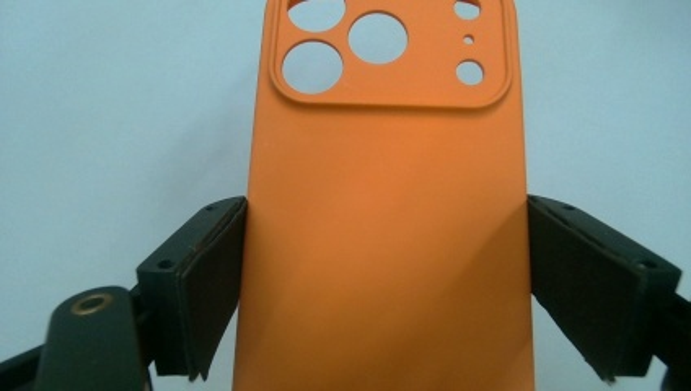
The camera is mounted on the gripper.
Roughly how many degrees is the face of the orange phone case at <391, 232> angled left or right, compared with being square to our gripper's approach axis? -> Left by 1 deg
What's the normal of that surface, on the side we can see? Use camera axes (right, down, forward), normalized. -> [-0.02, -0.16, -0.99]
